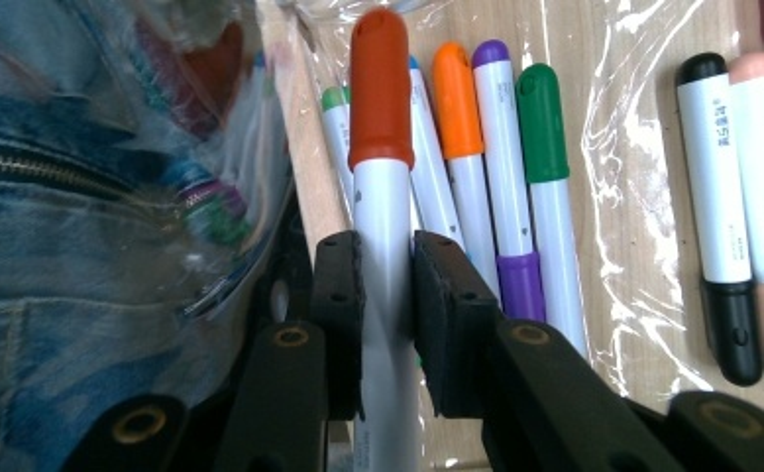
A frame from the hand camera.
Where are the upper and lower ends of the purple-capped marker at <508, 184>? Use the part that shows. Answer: <488, 41> and <526, 322>
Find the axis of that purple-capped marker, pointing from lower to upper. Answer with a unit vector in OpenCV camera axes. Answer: [-0.16, -0.98, -0.11]
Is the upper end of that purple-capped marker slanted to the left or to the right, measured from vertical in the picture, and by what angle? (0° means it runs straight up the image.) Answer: to the left by 8°
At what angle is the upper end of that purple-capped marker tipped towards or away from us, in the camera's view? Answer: towards us by 2°
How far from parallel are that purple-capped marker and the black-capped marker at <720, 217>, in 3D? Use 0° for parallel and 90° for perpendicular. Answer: 4°
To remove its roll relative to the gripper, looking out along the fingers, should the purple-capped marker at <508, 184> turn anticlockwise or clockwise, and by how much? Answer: turn it clockwise by 10°
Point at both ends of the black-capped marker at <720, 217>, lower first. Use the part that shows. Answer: <741, 384> and <700, 53>
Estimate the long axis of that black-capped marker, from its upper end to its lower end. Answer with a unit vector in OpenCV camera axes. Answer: [0.21, 0.97, 0.14]
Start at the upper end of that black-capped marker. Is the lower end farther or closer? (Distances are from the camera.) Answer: farther
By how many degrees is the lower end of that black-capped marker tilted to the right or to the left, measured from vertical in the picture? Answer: to the right by 7°
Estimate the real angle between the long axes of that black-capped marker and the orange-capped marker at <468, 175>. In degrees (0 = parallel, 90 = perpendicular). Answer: 1°
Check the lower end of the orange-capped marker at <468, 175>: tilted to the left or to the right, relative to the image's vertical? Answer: to the right
